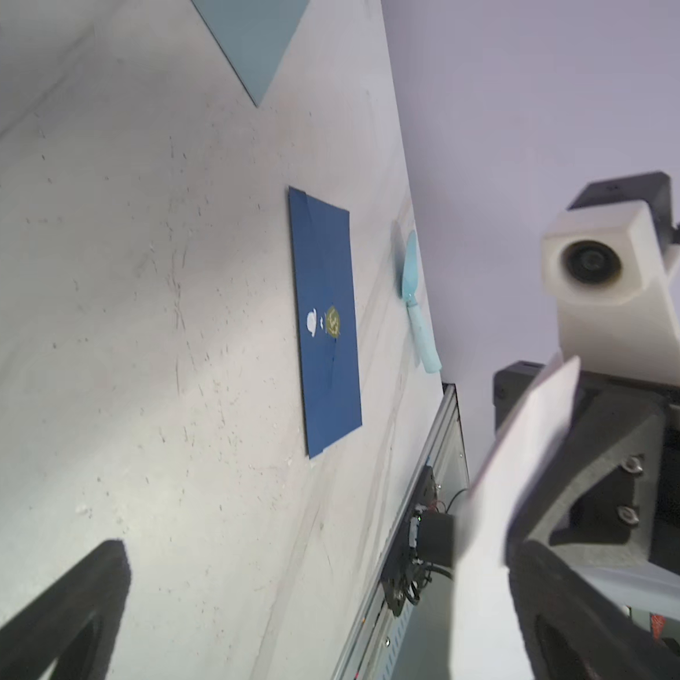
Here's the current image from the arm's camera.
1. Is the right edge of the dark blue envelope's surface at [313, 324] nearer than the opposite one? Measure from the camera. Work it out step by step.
Normal (right, down, forward): (0.87, -0.04, -0.49)
Result: no
